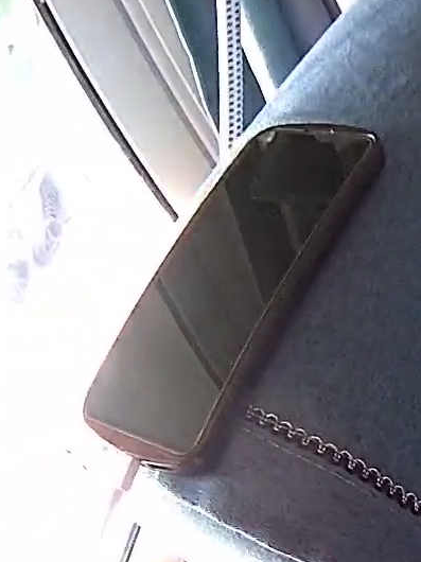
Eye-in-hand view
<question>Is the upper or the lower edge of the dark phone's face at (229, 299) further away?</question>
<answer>upper</answer>
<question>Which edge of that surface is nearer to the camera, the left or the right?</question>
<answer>right</answer>
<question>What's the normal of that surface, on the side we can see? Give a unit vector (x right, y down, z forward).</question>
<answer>[-0.44, -0.63, -0.64]</answer>
